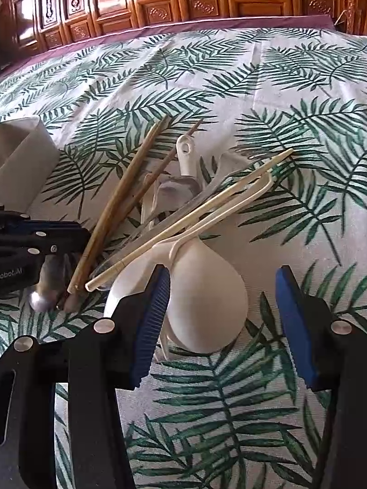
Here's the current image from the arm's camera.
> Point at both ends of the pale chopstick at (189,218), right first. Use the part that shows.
(293,149) and (86,288)
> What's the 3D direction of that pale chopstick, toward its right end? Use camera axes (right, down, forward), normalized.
[0.80, -0.56, 0.23]
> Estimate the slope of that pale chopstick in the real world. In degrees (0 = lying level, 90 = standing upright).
5°
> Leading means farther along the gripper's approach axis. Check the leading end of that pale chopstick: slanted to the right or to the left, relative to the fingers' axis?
right
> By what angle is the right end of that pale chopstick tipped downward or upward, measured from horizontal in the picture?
up by 34°
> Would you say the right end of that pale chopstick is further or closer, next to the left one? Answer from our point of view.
further
